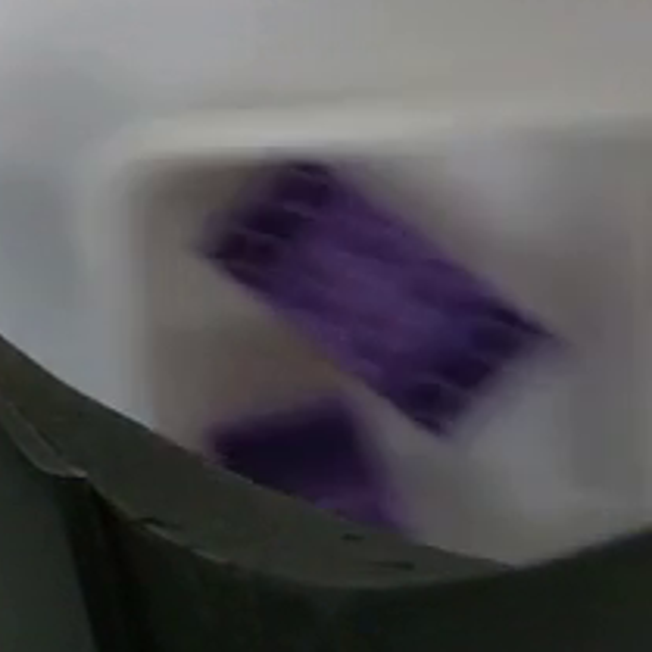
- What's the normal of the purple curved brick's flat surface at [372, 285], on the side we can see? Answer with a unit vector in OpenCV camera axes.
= x=0.16, y=0.18, z=-0.97
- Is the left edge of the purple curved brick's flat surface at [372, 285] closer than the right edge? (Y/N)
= Y
